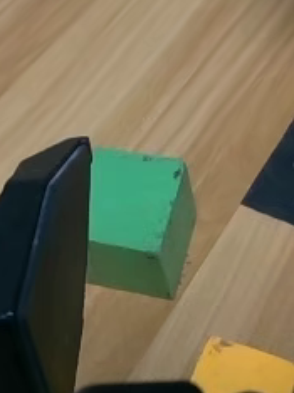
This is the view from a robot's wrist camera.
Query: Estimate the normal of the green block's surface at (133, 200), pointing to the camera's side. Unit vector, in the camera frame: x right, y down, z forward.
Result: [-0.15, -0.50, -0.86]
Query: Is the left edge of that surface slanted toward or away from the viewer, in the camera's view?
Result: Away from the viewer
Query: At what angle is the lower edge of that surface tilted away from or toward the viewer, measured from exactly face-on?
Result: 30° toward the viewer
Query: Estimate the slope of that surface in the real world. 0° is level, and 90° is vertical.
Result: 2°
